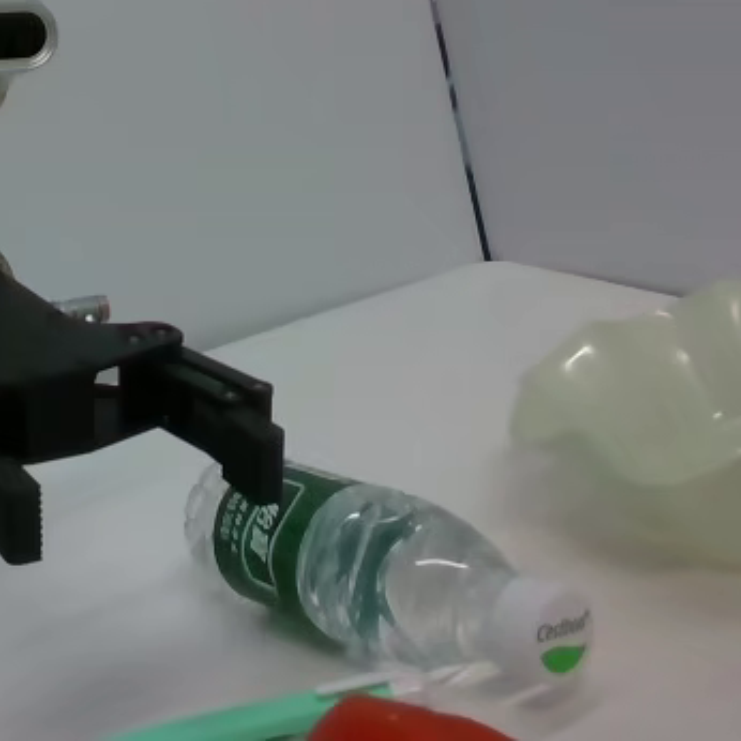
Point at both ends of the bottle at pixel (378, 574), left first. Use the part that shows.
(184, 515) and (591, 639)
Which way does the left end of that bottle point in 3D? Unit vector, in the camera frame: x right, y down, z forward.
[-0.76, -0.10, 0.64]
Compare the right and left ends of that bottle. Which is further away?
the left end
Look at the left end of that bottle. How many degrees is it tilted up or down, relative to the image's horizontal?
17° up
